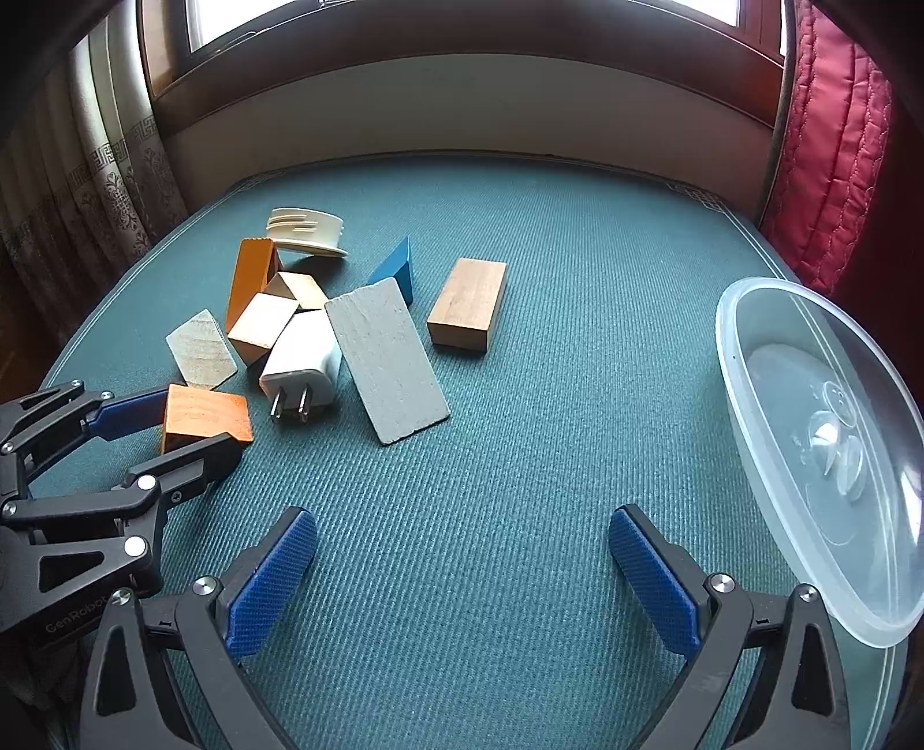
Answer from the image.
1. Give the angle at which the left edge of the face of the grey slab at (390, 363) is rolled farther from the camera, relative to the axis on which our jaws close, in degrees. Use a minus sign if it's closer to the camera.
-17
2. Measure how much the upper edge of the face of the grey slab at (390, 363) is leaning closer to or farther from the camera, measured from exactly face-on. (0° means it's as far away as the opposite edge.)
3° farther from the camera
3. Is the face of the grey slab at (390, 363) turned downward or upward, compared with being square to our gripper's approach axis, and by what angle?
11° upward
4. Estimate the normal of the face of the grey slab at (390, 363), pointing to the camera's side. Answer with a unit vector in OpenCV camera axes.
(0.28, -0.02, -0.96)
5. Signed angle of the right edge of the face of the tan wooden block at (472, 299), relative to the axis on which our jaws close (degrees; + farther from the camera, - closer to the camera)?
-2
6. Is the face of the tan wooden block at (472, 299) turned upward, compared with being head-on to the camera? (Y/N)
Y
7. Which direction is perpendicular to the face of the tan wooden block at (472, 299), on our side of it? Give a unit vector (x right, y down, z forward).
(-0.03, -0.65, -0.76)
